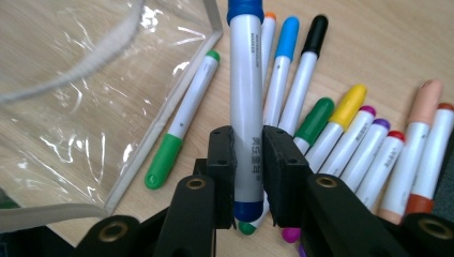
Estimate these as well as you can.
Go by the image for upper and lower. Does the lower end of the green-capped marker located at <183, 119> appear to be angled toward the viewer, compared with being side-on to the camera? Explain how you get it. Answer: Ends: lower <150, 188>; upper <214, 51>
Axis, upper to lower (right, down, forward): [-0.37, 0.90, -0.22]
Result: Yep
